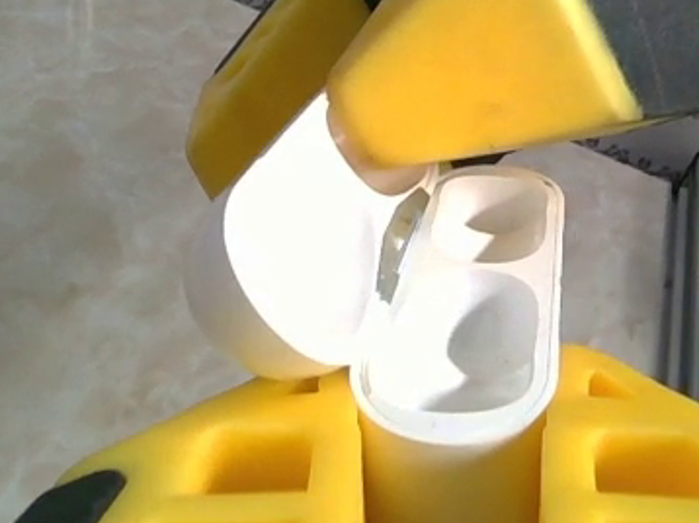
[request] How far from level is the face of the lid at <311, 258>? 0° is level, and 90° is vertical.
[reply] 35 degrees
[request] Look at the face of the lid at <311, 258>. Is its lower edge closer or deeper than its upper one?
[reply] Closer
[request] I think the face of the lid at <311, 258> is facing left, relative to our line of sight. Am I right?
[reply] No
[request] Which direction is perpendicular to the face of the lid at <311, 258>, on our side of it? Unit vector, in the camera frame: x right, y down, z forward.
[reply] [0.72, -0.42, -0.55]
